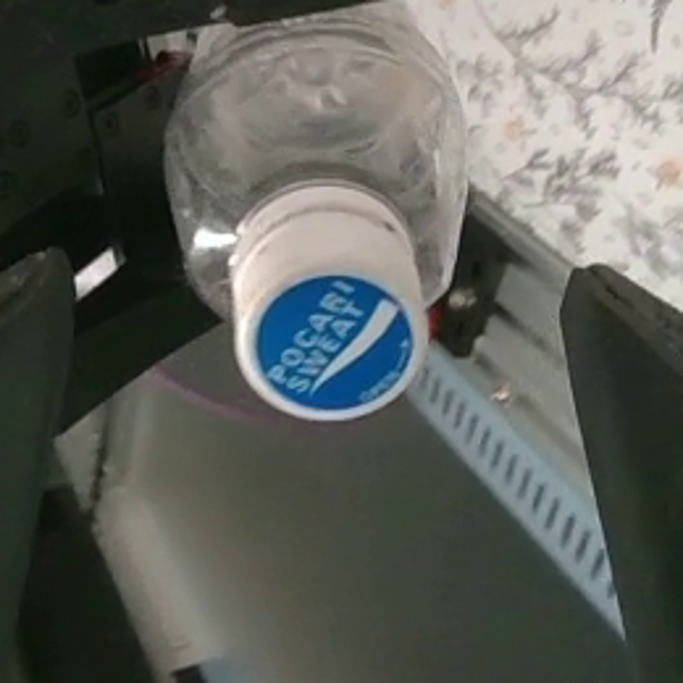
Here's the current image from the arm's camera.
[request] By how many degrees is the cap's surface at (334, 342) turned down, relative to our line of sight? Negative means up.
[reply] 32
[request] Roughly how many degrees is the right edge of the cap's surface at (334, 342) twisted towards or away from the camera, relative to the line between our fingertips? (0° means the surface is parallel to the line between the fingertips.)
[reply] 4° away.
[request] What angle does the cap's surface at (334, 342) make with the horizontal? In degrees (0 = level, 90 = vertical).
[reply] 64°.
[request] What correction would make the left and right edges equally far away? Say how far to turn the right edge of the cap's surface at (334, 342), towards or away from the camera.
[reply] Turn it 4° towards the camera.
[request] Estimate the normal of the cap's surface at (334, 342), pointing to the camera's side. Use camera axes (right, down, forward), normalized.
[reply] [0.07, 0.53, -0.84]
